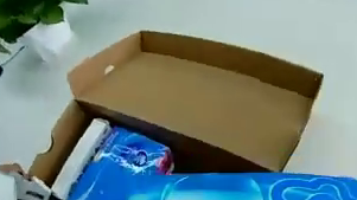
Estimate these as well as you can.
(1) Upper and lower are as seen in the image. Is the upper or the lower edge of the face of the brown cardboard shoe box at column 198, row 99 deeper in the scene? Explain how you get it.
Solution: Normal (right, down, forward): [-0.08, -0.81, -0.59]
Result: Upper
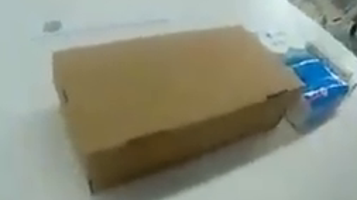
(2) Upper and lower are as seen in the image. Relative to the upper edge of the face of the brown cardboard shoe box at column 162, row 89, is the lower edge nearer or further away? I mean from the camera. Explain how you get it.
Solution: Normal (right, down, forward): [0.21, -0.66, -0.72]
Result: Nearer
